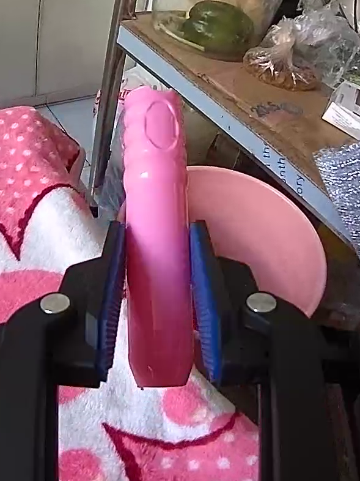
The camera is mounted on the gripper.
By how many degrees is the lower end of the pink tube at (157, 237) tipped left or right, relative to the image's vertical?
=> right by 3 degrees
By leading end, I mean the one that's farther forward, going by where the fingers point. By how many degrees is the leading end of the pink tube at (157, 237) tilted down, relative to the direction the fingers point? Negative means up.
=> -48
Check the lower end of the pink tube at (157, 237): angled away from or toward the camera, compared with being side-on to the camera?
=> toward
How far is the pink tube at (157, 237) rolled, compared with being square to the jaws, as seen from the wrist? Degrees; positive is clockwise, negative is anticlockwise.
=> -4
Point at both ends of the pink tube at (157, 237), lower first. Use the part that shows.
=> (164, 386) and (150, 86)
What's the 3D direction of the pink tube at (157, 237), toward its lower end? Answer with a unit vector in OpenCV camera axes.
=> x=0.06, y=0.98, z=-0.20
